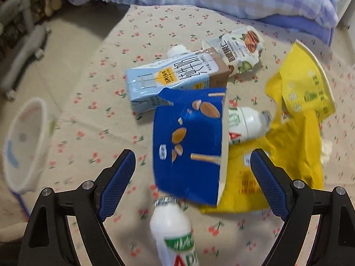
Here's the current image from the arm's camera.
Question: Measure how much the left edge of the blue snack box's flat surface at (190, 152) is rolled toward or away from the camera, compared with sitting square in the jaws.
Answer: 27 degrees away

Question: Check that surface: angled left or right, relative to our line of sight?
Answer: Left

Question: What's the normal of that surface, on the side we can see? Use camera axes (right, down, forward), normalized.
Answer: (-0.54, 0.04, -0.84)

